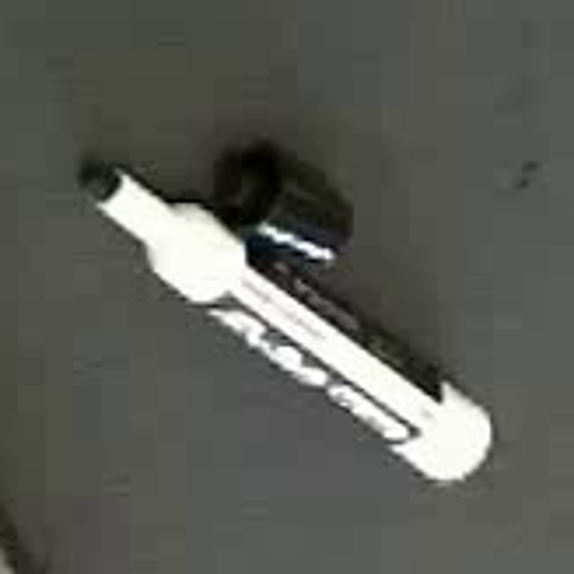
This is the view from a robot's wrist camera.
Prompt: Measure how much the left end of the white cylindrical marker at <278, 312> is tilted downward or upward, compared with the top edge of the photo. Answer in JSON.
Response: {"direction": "up", "degrees": 36}

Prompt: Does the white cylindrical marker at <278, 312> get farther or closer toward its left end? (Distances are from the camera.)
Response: closer

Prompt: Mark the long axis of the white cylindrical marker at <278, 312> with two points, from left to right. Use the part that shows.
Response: <85, 172> and <483, 459>

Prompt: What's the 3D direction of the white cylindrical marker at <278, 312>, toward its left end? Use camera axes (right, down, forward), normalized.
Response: (-0.62, -0.45, -0.65)

